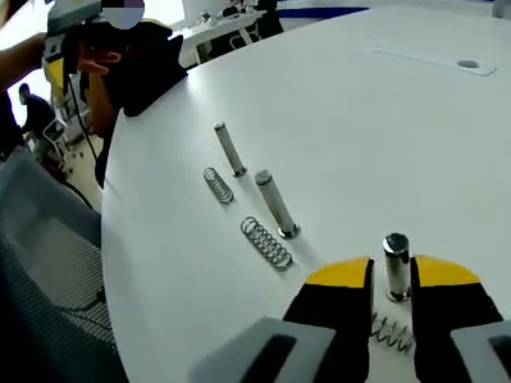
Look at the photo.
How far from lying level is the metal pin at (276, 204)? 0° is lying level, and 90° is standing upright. 89°
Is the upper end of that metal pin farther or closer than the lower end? closer
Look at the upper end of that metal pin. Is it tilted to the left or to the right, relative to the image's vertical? left
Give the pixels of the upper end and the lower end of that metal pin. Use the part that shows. (260, 170) and (293, 237)
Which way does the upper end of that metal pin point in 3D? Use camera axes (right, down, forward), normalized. x=-0.35, y=-0.69, z=-0.64
